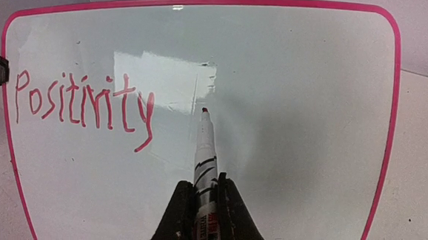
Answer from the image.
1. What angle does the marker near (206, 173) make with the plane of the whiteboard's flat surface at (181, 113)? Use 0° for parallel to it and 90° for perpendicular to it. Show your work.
Ends: lower (206, 239); upper (206, 108)
Axis, upper to lower (right, down, forward): (0.03, 0.51, -0.86)
Other normal: (-0.06, 0.24, -0.97)
Result: 73°
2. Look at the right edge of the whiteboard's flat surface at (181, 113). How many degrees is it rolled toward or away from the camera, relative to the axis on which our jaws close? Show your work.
Normal (right, down, forward): (-0.06, 0.24, -0.97)
Line between the fingertips: (1.00, -0.01, 0.04)
Result: Toward the camera by 5°
